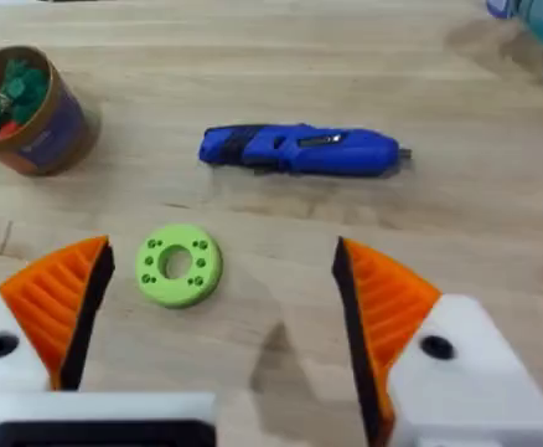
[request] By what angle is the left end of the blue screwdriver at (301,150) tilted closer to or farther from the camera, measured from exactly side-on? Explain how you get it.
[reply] Ends: left (200,142); right (410,158)
Axis, right to left (right, down, forward): [-0.97, -0.13, 0.20]
Result: Farther by 10 deg
